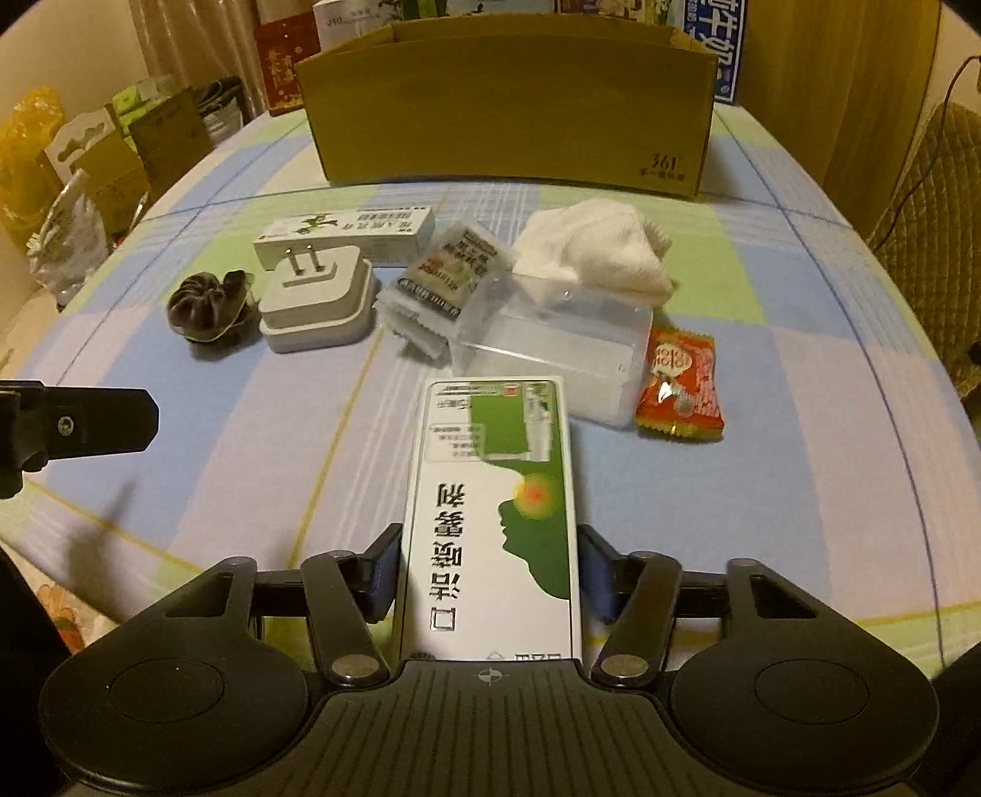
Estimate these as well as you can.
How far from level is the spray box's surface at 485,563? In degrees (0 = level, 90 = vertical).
2 deg.
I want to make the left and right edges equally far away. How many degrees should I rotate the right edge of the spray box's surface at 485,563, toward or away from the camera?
Turn it 4 deg away from the camera.
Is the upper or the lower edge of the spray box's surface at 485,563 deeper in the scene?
The upper edge.
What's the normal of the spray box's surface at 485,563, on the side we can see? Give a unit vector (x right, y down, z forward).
(-0.06, -0.64, -0.76)
